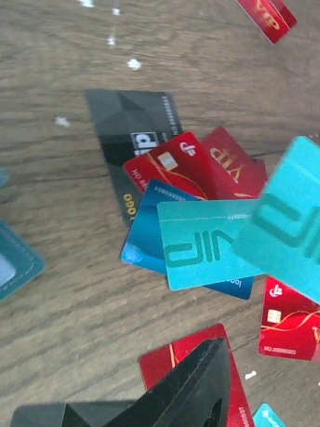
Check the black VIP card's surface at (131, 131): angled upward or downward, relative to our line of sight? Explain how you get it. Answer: Normal (right, down, forward): (0.34, -0.26, -0.90)
Result: Upward
